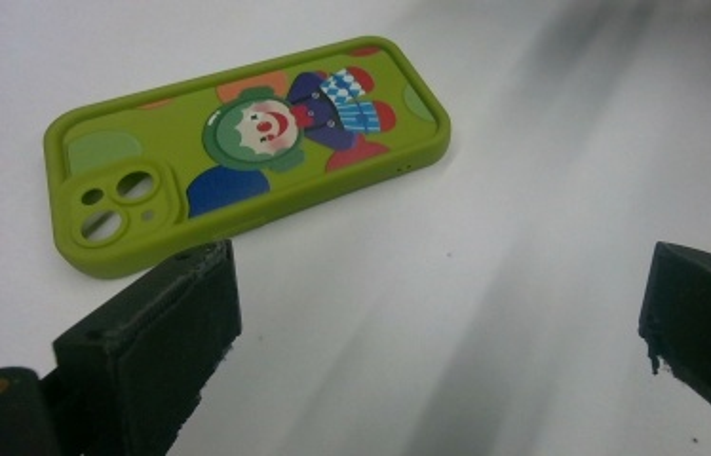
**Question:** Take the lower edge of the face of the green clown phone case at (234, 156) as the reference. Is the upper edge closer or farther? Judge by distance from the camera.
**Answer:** Farther.

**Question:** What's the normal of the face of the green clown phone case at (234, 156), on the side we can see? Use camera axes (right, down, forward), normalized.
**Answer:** x=-0.03, y=-0.51, z=-0.86

